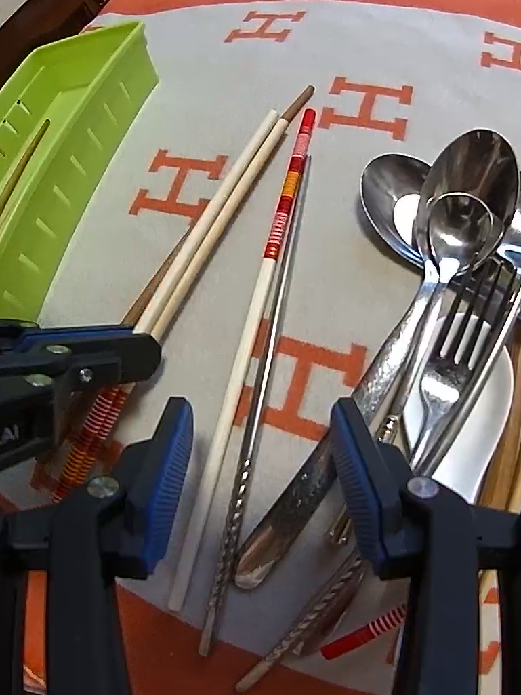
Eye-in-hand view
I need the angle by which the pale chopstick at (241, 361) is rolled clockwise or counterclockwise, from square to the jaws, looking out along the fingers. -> 17° clockwise
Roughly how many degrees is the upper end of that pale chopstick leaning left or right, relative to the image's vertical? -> 15° right
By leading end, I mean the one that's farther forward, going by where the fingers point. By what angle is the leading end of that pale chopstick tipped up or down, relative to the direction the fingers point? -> 57° up
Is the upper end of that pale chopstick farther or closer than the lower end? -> farther
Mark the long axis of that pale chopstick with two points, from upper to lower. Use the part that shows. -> (311, 109) and (173, 610)
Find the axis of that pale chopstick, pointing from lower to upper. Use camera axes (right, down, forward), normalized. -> [0.25, -0.95, 0.18]
